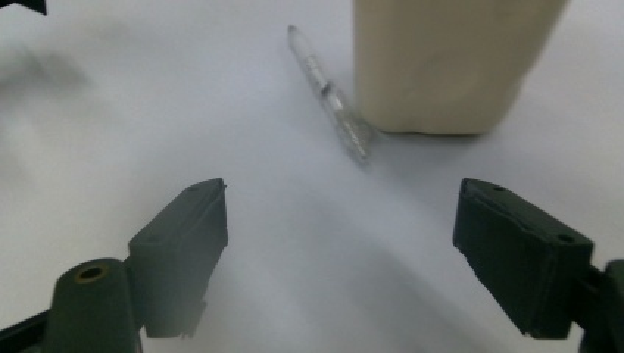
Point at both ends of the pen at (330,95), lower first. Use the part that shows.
(370,157) and (286,28)
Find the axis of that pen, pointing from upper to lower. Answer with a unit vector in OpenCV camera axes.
x=0.35, y=0.75, z=-0.56
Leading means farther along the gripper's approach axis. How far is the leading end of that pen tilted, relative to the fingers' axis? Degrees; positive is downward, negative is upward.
-35
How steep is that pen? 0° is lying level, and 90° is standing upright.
1°.
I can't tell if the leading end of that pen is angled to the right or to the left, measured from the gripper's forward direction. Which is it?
To the left.
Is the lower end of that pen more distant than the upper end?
No.
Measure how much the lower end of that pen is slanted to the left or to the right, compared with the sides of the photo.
33° to the right.
